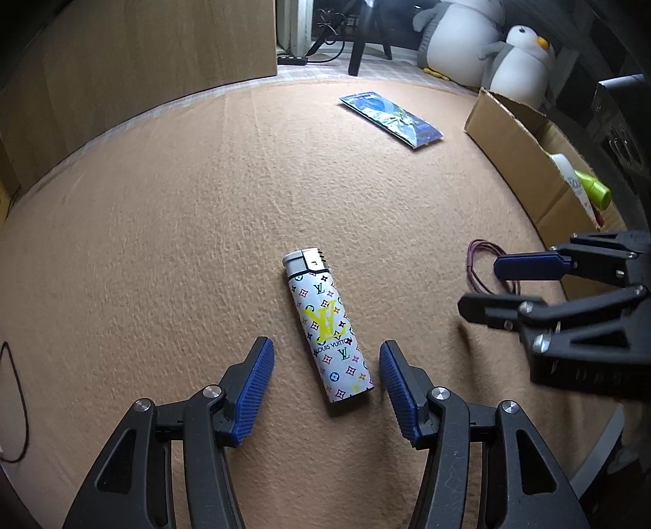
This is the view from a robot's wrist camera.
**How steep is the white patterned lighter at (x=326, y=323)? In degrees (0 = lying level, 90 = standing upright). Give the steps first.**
Ends: upper (x=299, y=249); lower (x=354, y=395)
Axis, lower to upper (right, down, forward): x=-0.34, y=-0.85, z=0.41
Up: x=0.06, y=-0.46, z=-0.89
Result: 1°

